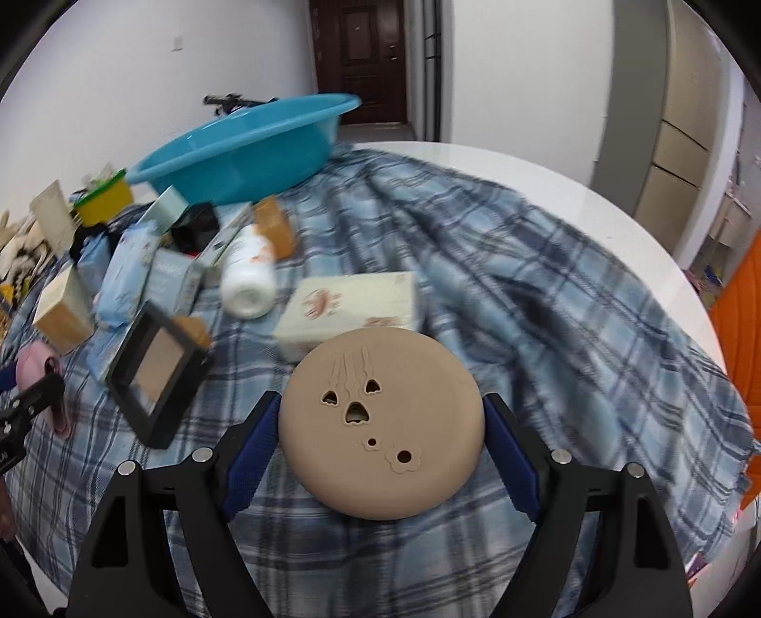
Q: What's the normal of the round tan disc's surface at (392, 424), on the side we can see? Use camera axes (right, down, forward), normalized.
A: (-0.07, -0.64, -0.77)
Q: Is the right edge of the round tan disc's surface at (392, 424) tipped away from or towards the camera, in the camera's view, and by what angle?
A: 2° towards
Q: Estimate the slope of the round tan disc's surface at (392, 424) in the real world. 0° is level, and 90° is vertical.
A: 2°
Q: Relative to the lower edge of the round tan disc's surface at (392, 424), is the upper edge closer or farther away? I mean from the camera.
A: farther away
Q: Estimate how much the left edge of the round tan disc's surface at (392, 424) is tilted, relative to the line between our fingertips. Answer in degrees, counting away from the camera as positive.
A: 4
